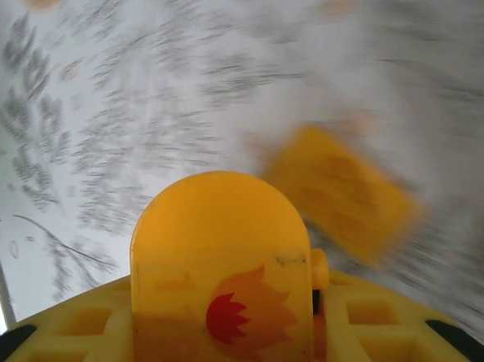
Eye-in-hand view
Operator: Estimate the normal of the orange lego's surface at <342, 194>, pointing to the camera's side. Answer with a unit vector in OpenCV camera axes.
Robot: [-0.12, -0.01, -0.99]
